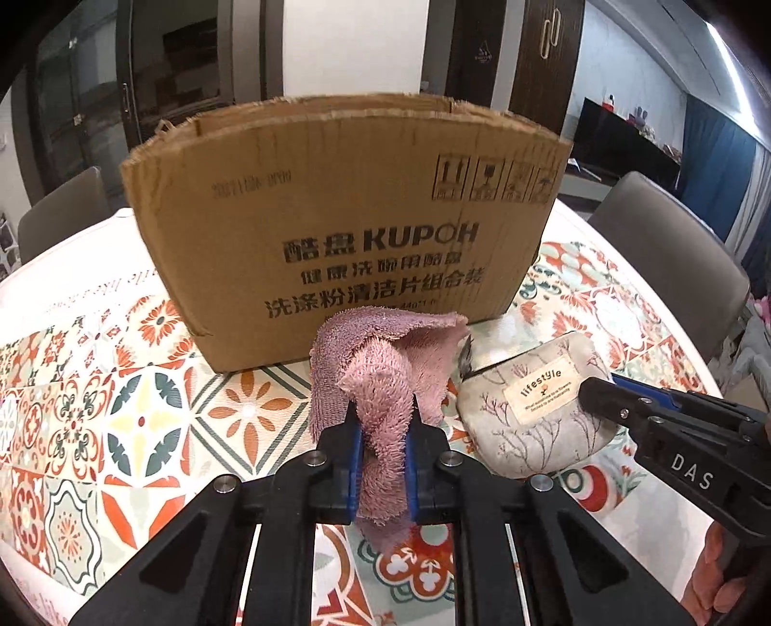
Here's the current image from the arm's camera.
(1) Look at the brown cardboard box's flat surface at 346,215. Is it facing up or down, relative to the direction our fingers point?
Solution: down
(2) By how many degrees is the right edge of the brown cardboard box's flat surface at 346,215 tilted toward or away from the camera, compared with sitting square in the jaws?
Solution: 17 degrees away from the camera
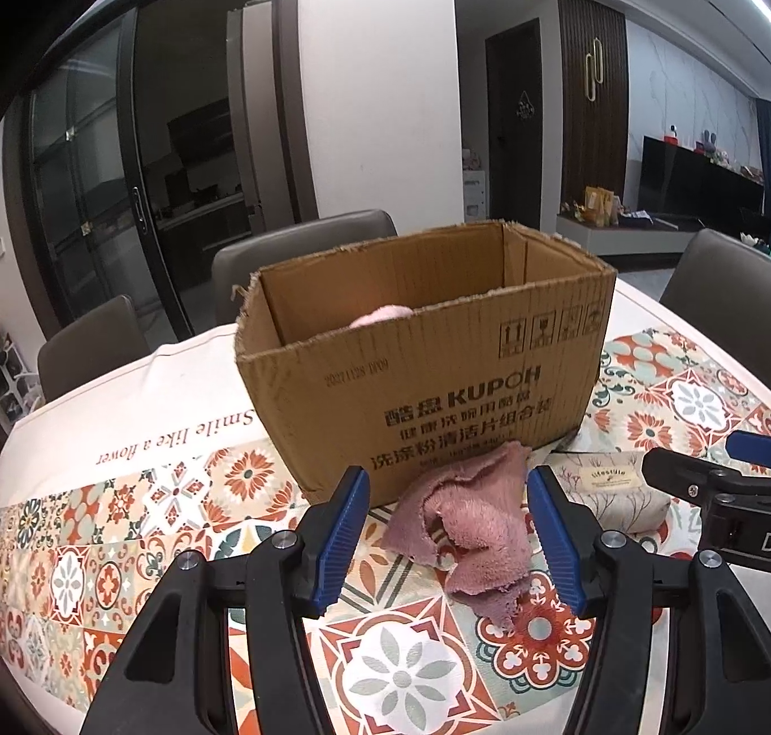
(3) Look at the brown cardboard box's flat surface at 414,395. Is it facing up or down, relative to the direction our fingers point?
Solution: down
